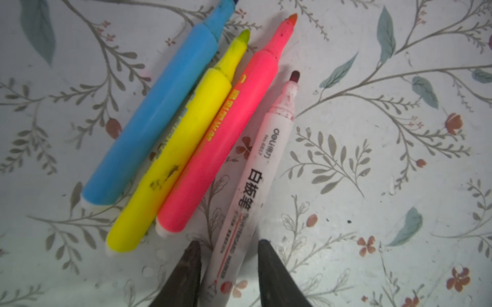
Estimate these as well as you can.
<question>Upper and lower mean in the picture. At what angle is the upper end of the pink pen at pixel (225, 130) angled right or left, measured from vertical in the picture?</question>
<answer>Right by 31 degrees.</answer>
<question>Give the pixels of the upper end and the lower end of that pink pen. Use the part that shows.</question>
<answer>(295, 13) and (161, 236)</answer>
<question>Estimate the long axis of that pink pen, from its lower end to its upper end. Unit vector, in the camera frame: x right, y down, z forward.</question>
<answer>(0.54, -0.84, 0.03)</answer>
